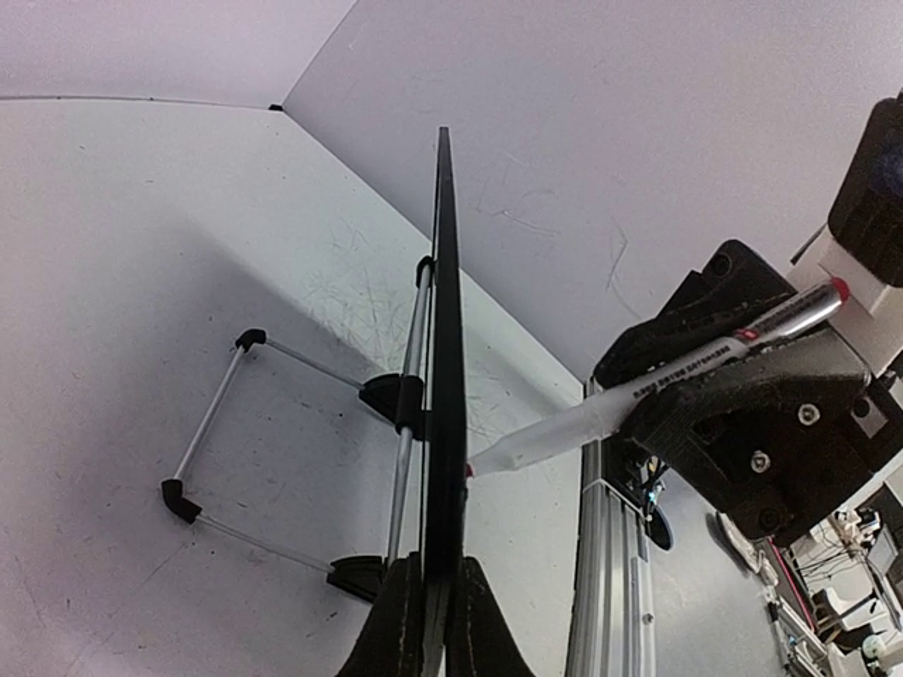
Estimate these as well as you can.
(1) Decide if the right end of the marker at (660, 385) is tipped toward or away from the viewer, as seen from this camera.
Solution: away from the viewer
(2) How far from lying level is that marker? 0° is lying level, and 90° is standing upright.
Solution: 46°
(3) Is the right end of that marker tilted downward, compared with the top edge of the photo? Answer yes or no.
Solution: no
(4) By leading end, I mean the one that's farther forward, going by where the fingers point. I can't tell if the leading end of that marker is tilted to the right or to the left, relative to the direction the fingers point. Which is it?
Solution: to the right
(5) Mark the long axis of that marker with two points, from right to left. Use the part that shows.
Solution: (846, 283) and (467, 469)
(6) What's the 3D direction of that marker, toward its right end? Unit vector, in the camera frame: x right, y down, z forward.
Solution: [0.93, -0.33, 0.17]
